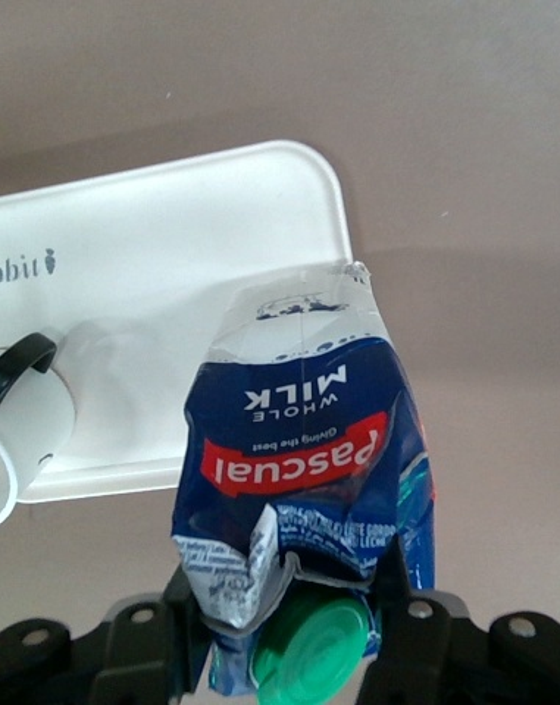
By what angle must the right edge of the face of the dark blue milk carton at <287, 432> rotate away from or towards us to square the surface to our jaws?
turn it away from us by 4°
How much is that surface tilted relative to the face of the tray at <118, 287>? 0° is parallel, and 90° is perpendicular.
76°
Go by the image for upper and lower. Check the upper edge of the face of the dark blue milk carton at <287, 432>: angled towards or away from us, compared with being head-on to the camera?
away
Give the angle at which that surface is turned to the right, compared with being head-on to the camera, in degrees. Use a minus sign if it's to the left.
-11
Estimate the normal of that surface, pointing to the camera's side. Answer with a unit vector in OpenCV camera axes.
[-0.14, -0.80, -0.59]
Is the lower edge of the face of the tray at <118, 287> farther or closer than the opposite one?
farther
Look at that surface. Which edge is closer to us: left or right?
right
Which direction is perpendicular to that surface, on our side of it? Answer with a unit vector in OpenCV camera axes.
[-0.16, 0.40, -0.90]
